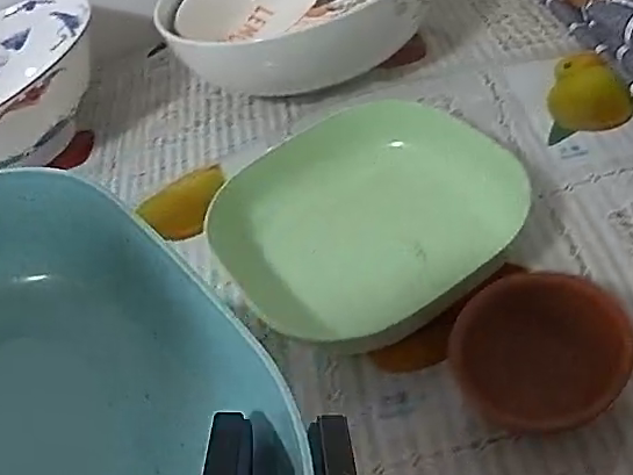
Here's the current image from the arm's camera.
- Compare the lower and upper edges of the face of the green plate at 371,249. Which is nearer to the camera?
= the lower edge
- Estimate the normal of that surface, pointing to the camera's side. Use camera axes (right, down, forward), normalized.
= (-0.26, -0.68, -0.69)
